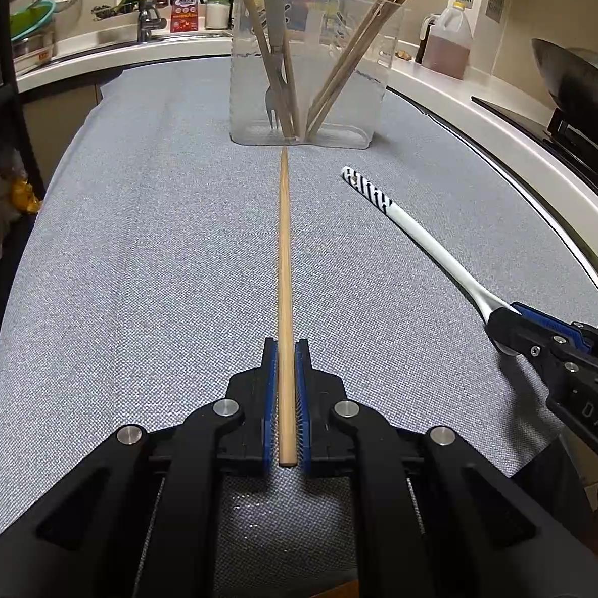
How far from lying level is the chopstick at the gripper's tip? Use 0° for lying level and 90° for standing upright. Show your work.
Ends: upper 283,146; lower 287,467
Axis, lower to upper (right, down, forward): x=-0.04, y=-0.76, z=0.64
Up: x=0.13, y=-0.60, z=-0.79
Result: 3°

